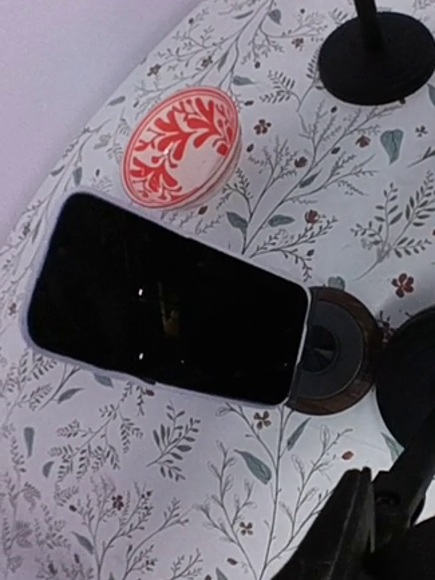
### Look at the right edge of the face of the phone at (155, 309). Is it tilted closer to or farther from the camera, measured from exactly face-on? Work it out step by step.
Normal (right, down, forward): [0.45, 0.02, -0.90]
Result: Farther.

